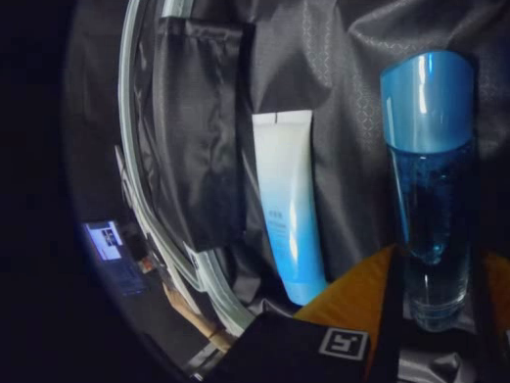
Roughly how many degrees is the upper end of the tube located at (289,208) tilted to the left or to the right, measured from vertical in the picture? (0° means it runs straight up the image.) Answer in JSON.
{"direction": "left", "degrees": 9}
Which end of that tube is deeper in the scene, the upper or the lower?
Lower.
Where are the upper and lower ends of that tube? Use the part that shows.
(281,110) and (311,304)
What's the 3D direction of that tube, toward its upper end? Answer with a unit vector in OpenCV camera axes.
x=-0.09, y=-0.98, z=-0.19
